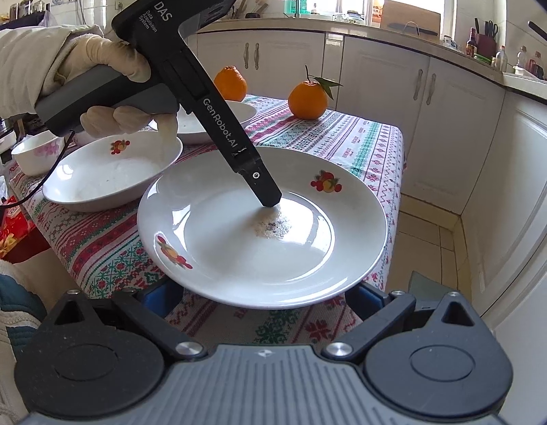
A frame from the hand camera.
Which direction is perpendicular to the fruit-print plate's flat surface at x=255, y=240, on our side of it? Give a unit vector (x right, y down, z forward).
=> [0.04, -0.77, -0.63]
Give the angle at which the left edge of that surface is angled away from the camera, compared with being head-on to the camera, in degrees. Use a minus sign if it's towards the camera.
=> 0
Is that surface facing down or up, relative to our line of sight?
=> Up.
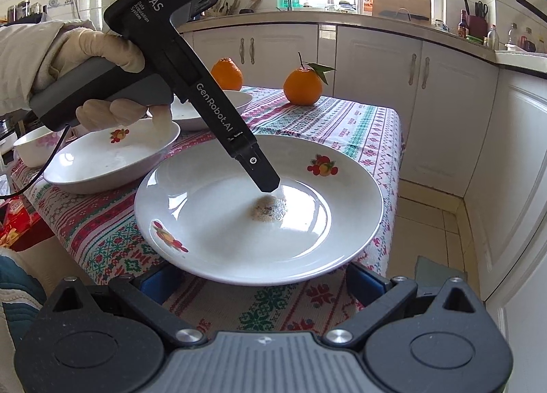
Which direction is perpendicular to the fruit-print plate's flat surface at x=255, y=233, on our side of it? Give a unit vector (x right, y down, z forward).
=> [0.01, -0.88, -0.48]
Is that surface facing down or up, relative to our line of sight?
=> Up.
